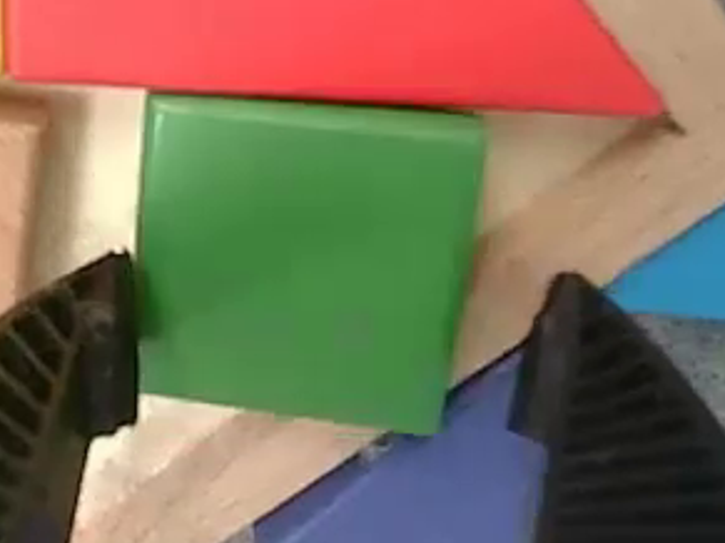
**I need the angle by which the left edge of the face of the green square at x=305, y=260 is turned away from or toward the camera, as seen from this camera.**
0°

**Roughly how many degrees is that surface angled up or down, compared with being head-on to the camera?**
28° down

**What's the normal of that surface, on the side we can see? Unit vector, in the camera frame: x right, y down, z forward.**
[0.05, 0.48, -0.88]

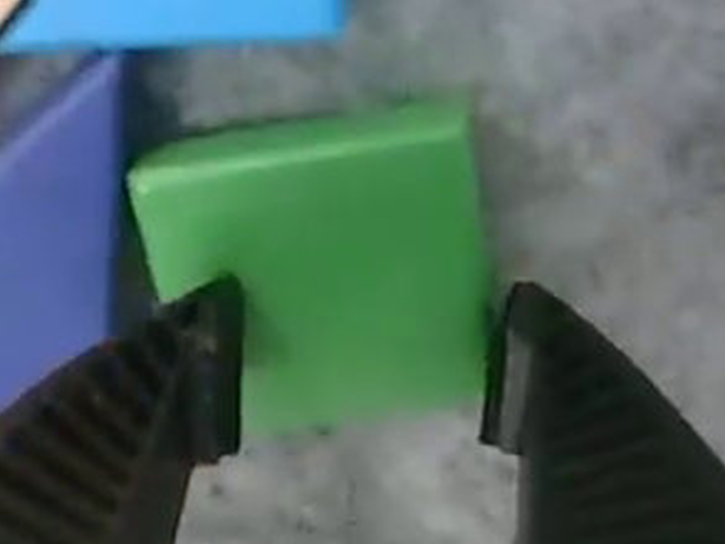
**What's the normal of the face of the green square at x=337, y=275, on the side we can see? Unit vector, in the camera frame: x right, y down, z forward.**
[0.04, 0.55, -0.83]

